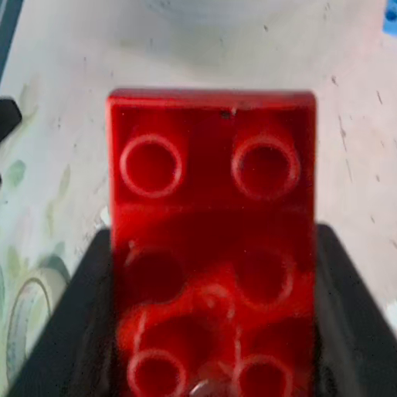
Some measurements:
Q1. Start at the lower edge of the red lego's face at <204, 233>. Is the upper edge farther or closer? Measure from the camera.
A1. closer

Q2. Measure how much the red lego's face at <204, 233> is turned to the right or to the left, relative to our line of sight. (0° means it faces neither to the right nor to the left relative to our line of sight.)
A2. 4 deg left

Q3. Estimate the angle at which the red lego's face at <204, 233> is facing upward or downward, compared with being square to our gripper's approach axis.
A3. 26 deg up

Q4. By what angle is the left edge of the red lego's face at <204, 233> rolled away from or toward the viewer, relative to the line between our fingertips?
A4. 3 deg away

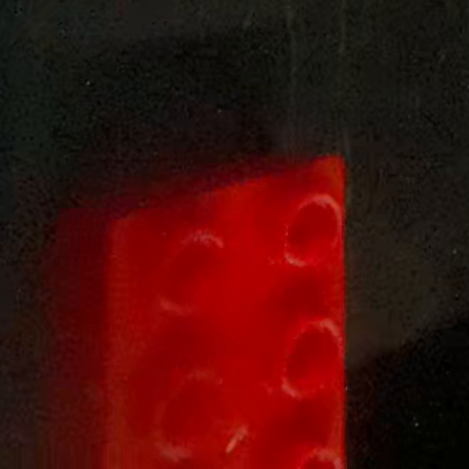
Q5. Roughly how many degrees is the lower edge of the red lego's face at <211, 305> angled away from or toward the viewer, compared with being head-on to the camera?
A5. 7 deg away

